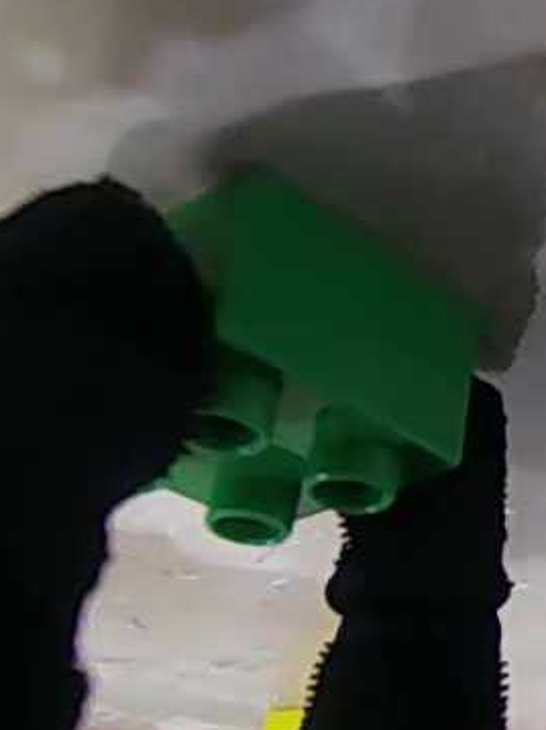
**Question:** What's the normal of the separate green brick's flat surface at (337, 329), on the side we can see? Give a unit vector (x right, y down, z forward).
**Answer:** (0.60, -0.25, -0.76)

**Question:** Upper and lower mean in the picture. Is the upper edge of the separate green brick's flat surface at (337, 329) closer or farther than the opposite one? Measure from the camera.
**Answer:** Farther.

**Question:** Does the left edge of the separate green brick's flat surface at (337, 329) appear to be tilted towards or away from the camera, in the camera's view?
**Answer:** Towards.

